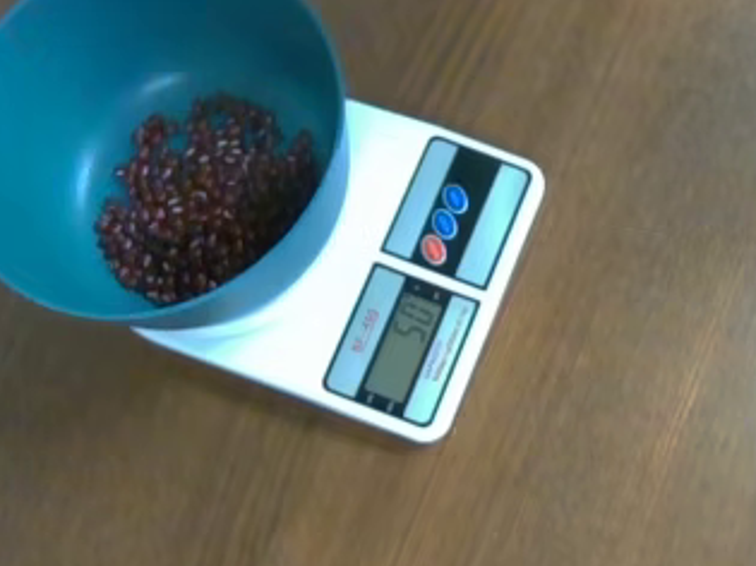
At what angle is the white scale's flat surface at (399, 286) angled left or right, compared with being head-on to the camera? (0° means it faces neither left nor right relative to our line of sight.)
6 degrees left
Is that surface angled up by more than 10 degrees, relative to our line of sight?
Yes
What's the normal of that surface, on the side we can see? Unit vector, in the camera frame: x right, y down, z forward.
(-0.13, -0.35, -0.93)
